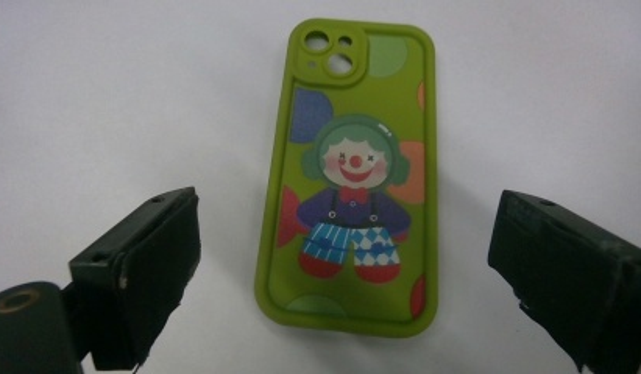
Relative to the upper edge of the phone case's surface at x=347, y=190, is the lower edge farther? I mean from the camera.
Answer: no
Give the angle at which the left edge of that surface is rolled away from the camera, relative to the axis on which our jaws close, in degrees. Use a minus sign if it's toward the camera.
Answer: 2
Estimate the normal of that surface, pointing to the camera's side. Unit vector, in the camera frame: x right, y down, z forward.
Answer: x=0.01, y=-0.28, z=-0.96
